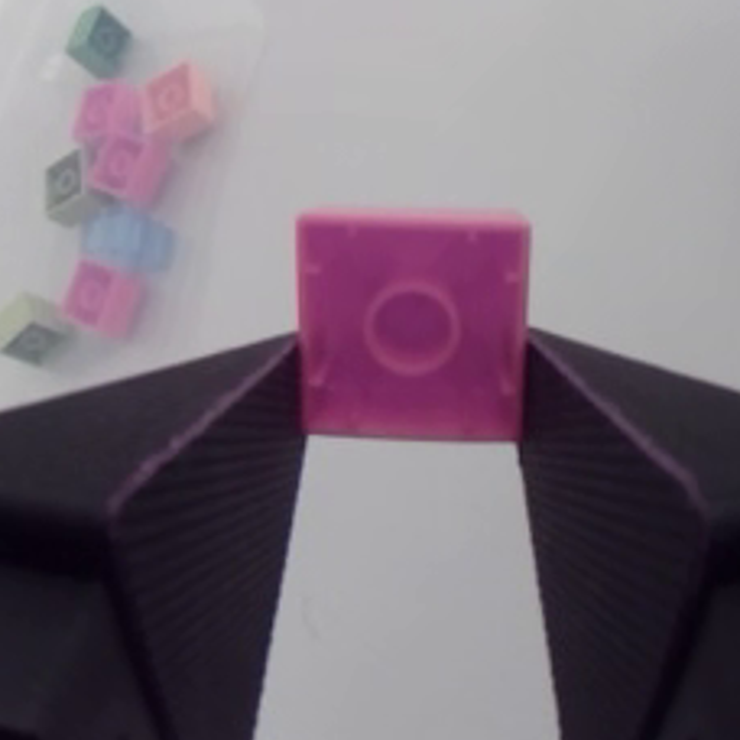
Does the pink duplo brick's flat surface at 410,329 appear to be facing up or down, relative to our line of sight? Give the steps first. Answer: Normal (right, down, forward): (-0.08, 0.32, -0.94)
Result: Down.
